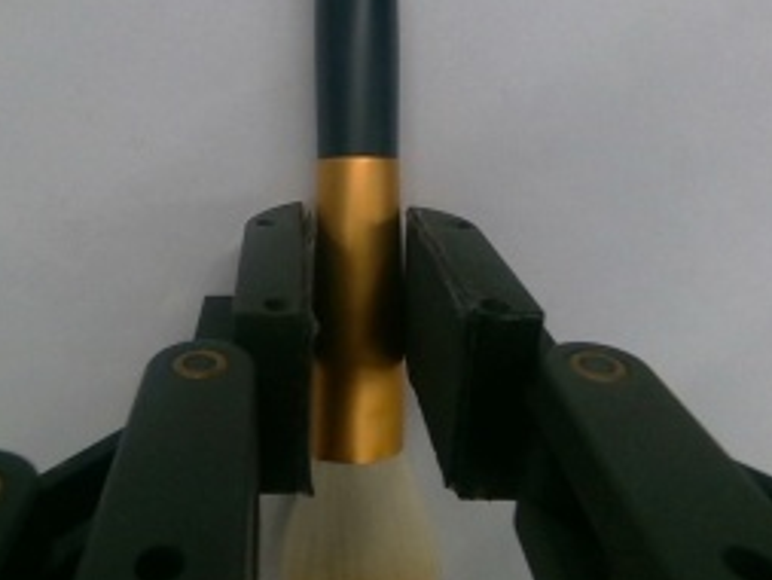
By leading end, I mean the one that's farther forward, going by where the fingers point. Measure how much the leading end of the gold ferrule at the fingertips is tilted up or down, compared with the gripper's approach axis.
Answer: 75° up
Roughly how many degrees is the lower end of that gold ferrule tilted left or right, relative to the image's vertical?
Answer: 0°
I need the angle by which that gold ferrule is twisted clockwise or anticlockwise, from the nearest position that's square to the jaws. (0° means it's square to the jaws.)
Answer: 0°
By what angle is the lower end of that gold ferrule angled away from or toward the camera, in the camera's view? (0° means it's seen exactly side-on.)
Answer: 7° away from the camera
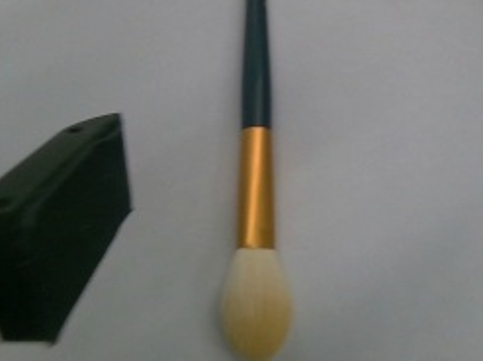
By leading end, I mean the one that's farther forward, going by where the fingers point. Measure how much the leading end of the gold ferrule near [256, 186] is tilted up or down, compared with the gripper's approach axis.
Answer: 51° up
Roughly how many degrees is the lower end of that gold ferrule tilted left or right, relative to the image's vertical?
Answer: 1° left
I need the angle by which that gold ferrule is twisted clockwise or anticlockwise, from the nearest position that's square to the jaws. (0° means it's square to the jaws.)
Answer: 1° clockwise
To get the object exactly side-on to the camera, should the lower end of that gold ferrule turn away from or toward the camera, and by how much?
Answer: Turn it 13° away from the camera
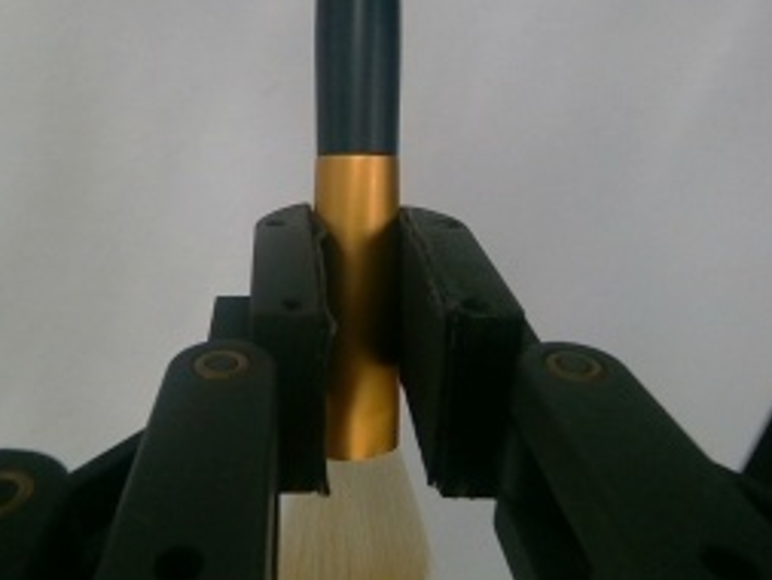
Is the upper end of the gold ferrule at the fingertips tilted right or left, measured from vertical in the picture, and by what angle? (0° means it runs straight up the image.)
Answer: 2° left
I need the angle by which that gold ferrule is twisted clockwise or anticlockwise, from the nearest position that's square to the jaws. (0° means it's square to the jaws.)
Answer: 3° anticlockwise
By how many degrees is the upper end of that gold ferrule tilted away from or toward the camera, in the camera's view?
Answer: 16° toward the camera
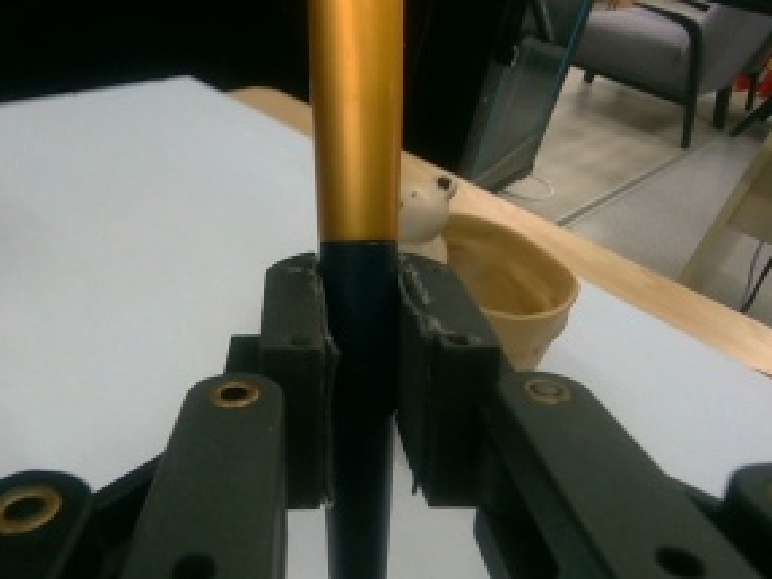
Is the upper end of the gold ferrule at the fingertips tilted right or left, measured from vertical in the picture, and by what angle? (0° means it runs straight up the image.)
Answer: 0°
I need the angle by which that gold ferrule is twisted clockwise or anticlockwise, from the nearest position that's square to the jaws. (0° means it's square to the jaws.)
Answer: 2° anticlockwise
